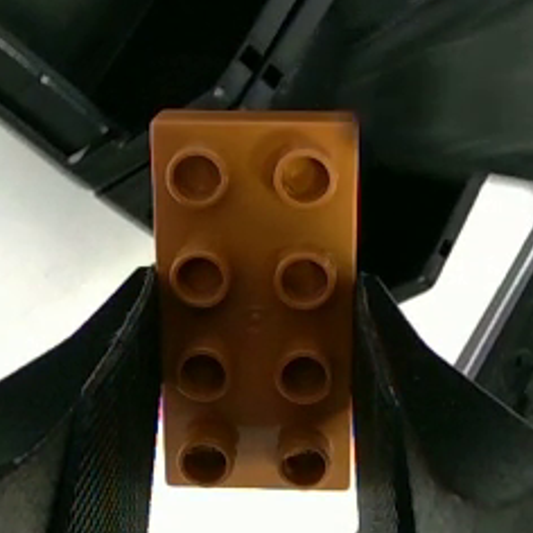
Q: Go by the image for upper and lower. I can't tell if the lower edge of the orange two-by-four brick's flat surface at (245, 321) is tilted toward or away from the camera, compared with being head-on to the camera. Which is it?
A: away from the camera
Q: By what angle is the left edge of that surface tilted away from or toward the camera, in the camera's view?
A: away from the camera by 5°
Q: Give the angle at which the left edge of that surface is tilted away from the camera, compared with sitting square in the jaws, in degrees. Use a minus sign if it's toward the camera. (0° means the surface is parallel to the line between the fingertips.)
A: 1
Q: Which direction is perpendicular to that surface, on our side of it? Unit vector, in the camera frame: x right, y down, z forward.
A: [-0.06, 0.30, -0.95]
